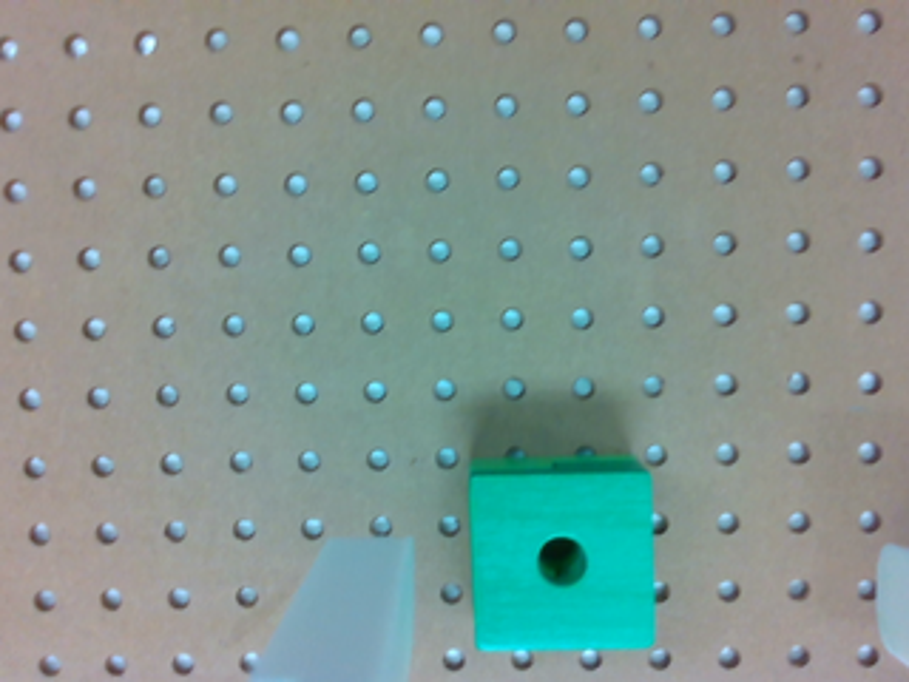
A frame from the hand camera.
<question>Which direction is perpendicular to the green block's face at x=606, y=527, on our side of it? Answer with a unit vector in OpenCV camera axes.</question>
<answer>[-0.04, 0.07, -1.00]</answer>
